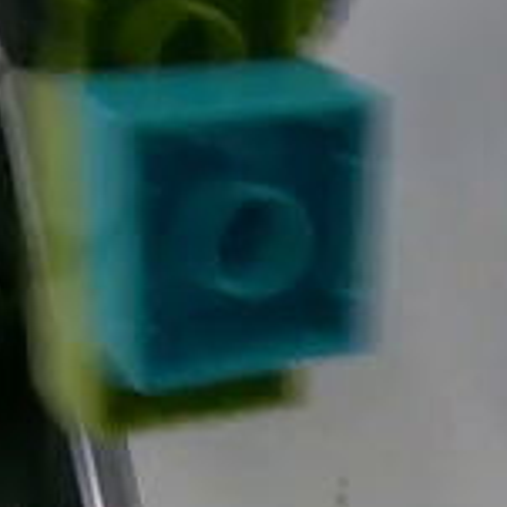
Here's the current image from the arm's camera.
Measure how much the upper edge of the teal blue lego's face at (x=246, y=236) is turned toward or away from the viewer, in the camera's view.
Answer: toward the viewer by 17°
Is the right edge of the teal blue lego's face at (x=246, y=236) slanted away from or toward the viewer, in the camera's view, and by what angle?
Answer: away from the viewer by 18°
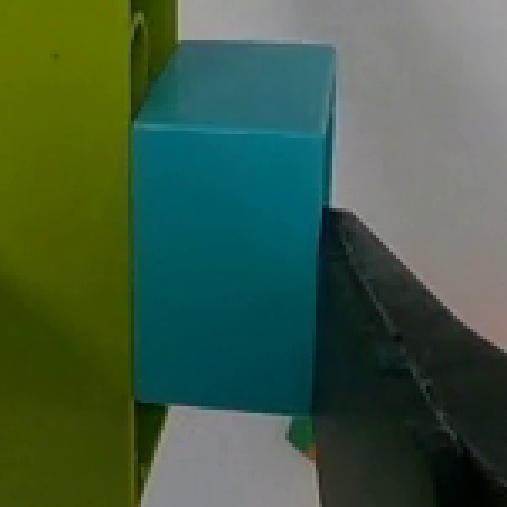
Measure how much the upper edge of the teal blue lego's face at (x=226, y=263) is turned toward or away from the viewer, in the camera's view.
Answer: toward the viewer by 22°
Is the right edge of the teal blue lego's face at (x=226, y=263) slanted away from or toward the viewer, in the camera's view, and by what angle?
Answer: toward the viewer by 6°
